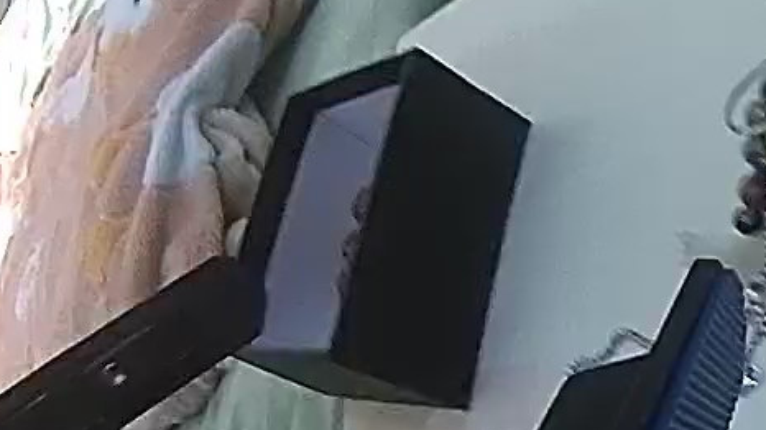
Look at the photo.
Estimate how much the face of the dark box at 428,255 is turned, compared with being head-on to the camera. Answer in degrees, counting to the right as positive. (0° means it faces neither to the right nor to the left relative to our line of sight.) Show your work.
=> Normal (right, down, forward): [0.53, -0.09, -0.84]
Result: 34
